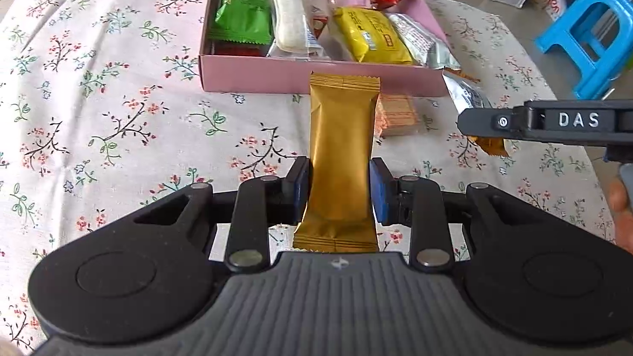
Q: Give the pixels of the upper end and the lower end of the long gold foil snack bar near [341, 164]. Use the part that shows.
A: [343, 74] and [339, 253]
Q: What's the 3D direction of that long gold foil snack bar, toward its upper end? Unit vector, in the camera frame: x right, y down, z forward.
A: (0.04, -0.98, 0.17)
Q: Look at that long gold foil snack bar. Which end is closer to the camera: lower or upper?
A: Lower
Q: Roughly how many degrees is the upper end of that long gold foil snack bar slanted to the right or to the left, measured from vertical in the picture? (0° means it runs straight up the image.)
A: Right by 1°
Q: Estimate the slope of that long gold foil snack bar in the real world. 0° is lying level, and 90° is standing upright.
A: 13°
